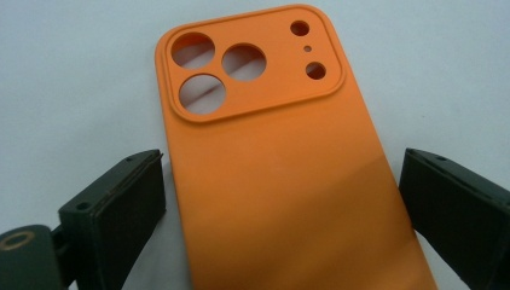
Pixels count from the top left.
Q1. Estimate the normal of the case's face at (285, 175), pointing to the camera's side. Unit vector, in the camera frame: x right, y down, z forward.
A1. (0.02, -0.25, -0.97)

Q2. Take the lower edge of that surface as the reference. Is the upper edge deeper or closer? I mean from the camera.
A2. deeper

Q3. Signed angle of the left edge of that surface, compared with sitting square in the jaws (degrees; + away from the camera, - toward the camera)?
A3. -1

